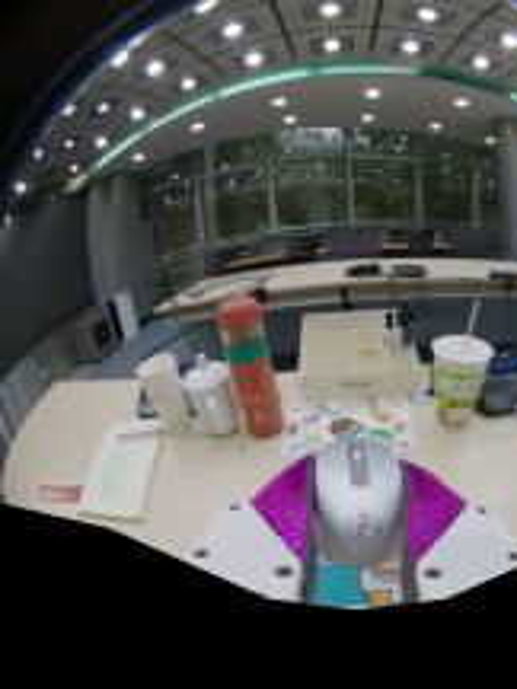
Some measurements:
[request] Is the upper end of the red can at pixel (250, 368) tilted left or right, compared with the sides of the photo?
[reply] left
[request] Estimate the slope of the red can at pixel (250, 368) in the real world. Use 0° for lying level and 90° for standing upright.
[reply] 86°
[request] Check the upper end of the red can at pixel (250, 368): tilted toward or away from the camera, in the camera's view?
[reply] toward the camera
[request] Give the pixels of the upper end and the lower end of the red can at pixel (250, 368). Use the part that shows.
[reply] (234, 298) and (270, 437)
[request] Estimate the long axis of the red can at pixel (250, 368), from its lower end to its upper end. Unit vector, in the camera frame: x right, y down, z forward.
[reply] (-0.21, -0.93, -0.30)
